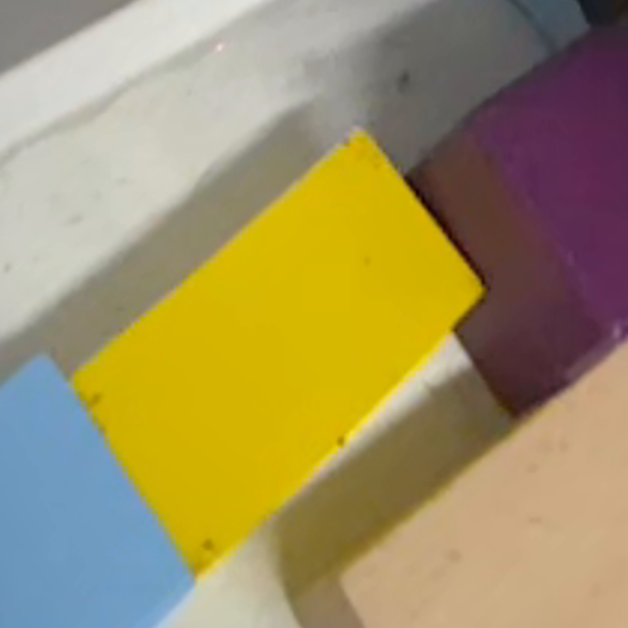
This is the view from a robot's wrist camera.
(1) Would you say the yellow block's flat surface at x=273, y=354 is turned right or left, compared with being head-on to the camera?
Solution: right
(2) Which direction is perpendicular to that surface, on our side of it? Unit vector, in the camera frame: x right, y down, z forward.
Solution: x=0.37, y=-0.28, z=-0.89
